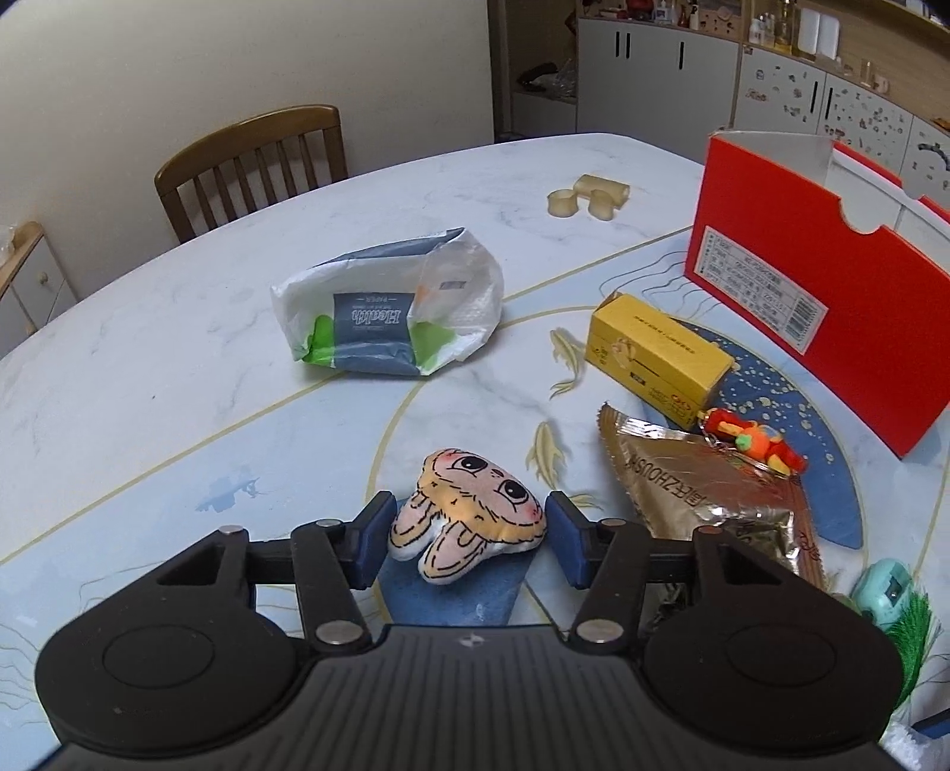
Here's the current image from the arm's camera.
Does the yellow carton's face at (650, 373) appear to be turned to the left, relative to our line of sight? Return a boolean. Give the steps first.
Normal (right, down, forward): x=-0.77, y=0.47, z=-0.43
Result: True
